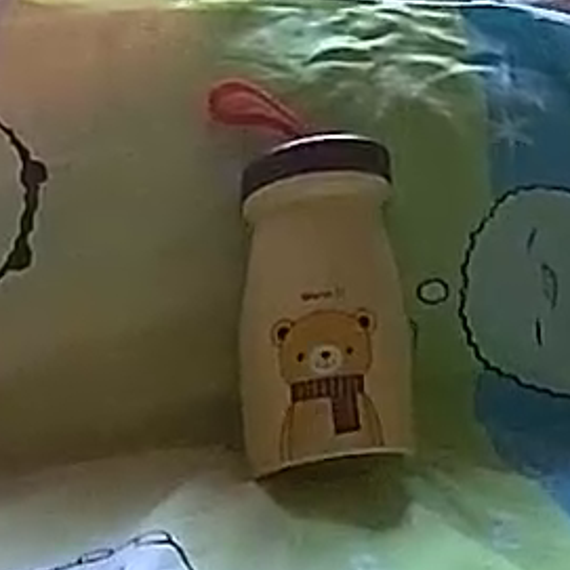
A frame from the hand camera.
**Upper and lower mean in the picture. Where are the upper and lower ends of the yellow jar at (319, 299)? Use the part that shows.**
(314, 136) and (330, 464)

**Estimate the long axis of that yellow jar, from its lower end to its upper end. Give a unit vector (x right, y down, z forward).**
x=-0.09, y=-0.92, z=0.38

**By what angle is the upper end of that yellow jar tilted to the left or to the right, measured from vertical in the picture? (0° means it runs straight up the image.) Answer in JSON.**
{"direction": "left", "degrees": 3}

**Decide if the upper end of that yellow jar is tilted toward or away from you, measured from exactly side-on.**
Away

